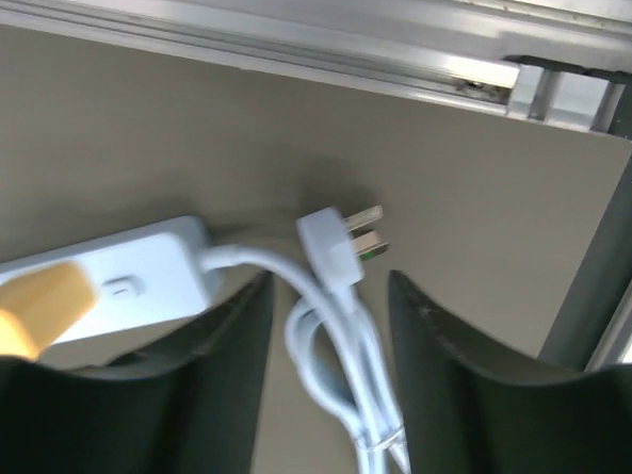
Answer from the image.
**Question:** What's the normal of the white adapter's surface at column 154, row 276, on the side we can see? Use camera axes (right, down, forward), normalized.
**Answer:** [-0.14, 0.42, -0.90]

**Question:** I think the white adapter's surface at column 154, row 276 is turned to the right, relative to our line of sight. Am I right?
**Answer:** no

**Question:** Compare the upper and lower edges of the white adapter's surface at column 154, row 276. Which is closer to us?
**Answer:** upper

